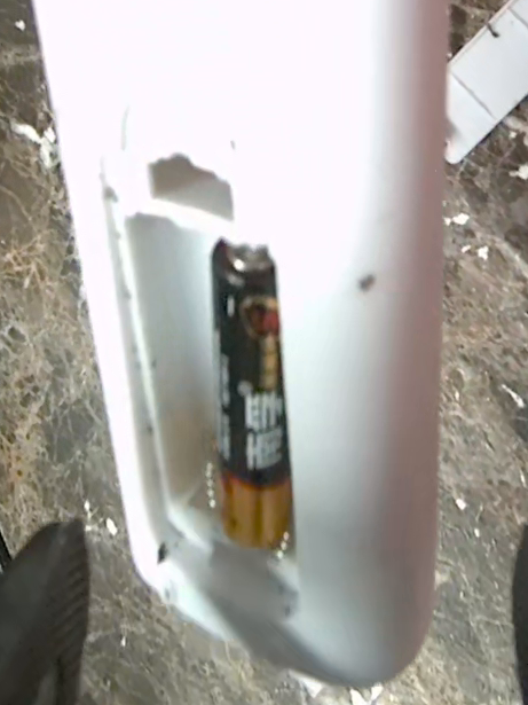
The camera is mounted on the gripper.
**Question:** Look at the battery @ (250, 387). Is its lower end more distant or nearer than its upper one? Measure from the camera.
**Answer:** More distant

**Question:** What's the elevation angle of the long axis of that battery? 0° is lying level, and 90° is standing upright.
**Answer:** 31 deg

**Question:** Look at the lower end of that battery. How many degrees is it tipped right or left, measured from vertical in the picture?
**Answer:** 2 deg right

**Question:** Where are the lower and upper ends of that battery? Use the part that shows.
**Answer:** (256, 550) and (244, 239)

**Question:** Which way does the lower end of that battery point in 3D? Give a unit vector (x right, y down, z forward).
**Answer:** x=0.03, y=0.81, z=0.59

